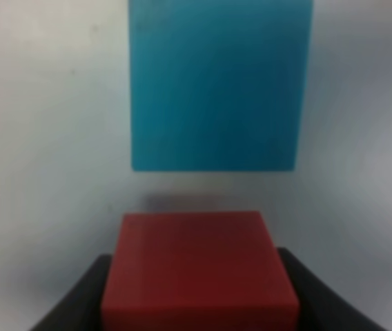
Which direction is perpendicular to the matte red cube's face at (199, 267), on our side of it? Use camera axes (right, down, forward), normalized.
(0.03, -0.89, -0.44)
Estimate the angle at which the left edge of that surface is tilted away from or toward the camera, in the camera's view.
toward by 4°
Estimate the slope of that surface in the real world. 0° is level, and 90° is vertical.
82°
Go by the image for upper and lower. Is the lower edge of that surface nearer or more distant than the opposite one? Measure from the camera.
nearer
